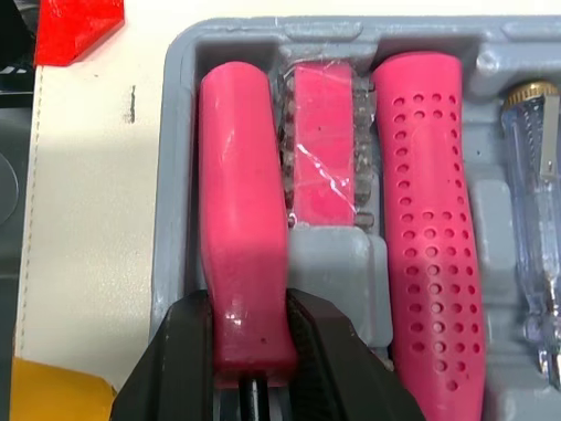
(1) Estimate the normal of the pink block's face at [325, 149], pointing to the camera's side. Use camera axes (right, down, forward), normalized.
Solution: x=0.13, y=-0.28, z=-0.95
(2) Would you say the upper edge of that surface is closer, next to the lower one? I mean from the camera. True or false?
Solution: false
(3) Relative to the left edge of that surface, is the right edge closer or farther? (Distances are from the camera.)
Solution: farther
